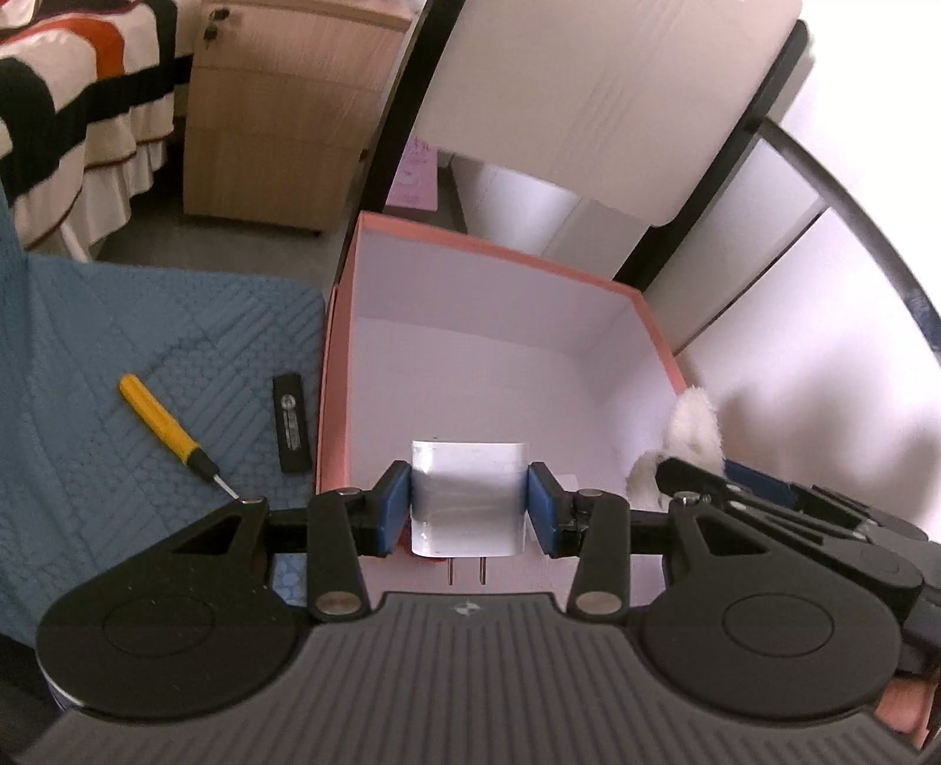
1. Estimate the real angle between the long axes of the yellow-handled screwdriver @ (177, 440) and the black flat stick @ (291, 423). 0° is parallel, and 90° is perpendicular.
42°.
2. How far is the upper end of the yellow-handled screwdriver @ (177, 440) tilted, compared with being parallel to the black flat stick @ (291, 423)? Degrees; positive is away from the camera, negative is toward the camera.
1
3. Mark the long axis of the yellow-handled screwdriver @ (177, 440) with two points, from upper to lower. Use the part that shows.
(122, 377) and (237, 499)
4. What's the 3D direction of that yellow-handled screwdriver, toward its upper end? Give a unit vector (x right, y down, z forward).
x=-0.80, y=-0.60, z=-0.01
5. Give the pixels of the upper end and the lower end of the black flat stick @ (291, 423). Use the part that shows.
(285, 373) and (298, 474)
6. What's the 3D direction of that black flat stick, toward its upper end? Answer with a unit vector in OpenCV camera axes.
x=-0.29, y=-0.86, z=0.42
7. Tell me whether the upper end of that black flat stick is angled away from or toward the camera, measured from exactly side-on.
Away from the camera.
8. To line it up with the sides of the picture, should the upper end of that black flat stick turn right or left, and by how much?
Turn it 8° right.
